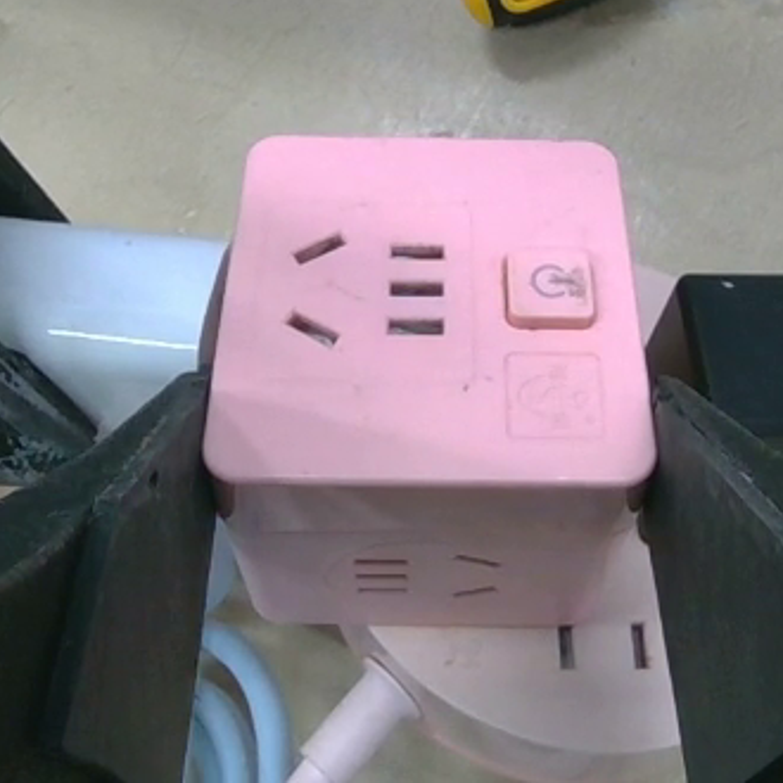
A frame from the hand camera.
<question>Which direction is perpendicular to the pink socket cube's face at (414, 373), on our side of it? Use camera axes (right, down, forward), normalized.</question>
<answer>(-0.04, -0.41, -0.91)</answer>
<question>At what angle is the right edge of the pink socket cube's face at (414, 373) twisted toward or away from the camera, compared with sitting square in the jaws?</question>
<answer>0°</answer>
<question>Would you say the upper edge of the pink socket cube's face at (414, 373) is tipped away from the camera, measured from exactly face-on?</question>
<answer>yes</answer>
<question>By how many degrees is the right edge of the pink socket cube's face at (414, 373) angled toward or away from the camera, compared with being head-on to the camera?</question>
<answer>1° toward</answer>
